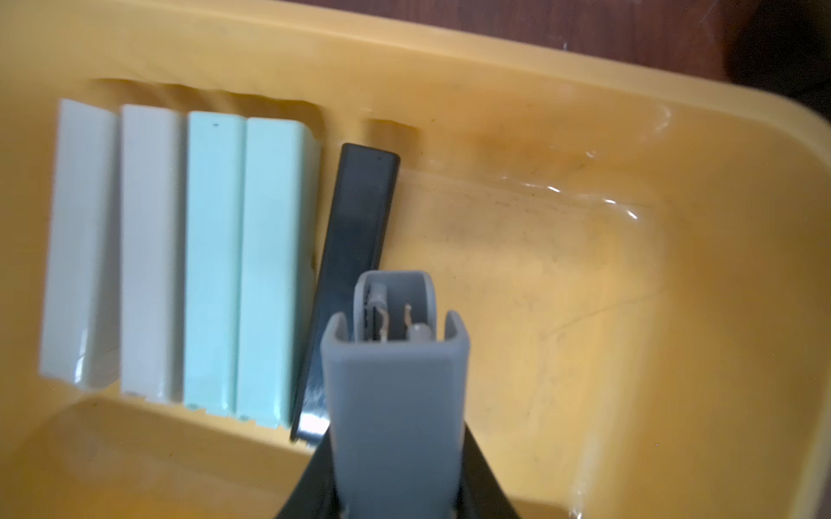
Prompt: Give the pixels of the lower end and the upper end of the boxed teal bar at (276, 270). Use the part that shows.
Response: (266, 430) and (287, 119)

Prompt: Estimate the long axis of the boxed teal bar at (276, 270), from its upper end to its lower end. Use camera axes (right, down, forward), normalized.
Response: [-0.09, 0.99, 0.05]

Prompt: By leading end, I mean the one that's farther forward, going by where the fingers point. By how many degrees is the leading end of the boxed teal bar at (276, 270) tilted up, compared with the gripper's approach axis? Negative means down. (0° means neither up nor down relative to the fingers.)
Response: 66

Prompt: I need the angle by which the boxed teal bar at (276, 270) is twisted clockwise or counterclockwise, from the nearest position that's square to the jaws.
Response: 5 degrees clockwise.

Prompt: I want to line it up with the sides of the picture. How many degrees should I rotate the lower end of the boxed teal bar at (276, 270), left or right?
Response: Turn it 4 degrees right.

